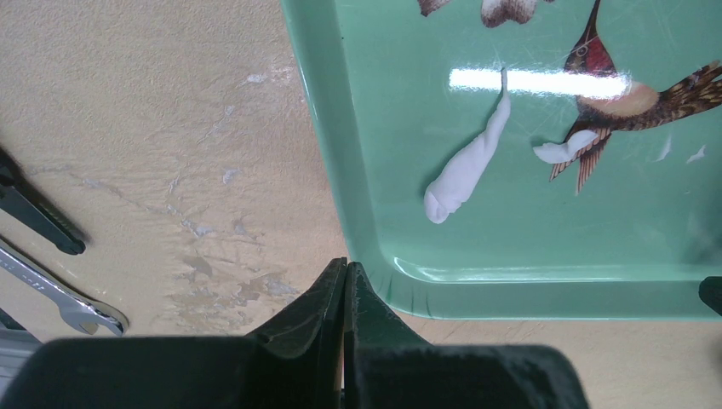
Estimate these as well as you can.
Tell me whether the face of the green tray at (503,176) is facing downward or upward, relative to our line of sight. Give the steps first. Normal (right, down, forward): (-0.12, 0.66, -0.74)
Result: down
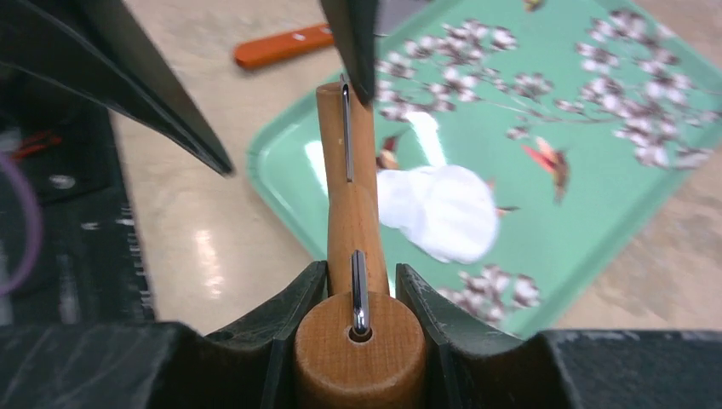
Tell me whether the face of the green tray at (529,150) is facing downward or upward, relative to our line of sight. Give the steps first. Normal (right, down, forward): (0.02, -0.28, -0.96)
Result: up
